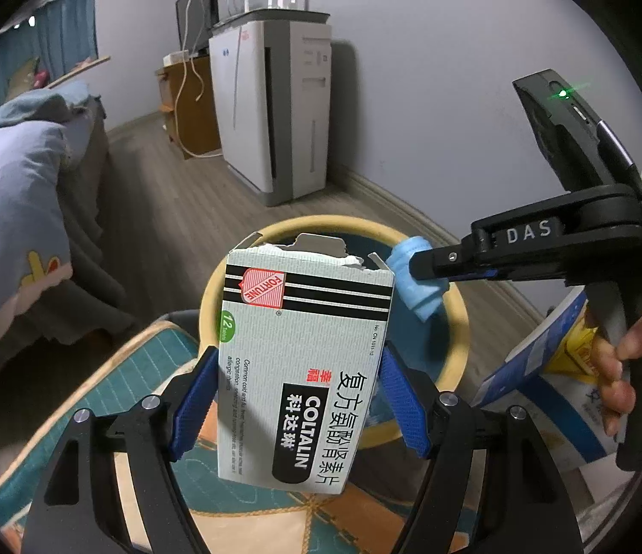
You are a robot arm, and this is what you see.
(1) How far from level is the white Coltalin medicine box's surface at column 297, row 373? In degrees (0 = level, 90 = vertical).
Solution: 38 degrees
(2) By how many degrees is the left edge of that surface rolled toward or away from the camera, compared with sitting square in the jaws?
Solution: 0 degrees
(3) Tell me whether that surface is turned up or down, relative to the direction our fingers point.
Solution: up
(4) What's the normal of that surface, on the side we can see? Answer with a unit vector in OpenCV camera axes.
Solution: x=0.08, y=-0.05, z=-1.00
